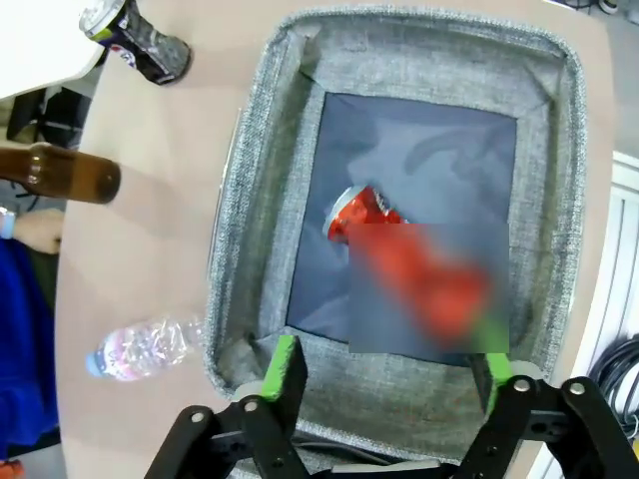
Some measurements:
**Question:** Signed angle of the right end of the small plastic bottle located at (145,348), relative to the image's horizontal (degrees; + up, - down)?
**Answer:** 21

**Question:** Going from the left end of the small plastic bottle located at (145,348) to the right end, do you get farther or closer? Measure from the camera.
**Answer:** closer

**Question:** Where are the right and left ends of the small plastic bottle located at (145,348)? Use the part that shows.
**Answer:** (204,325) and (87,371)

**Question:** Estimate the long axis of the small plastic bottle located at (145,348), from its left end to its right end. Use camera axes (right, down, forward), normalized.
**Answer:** [0.90, -0.40, -0.15]

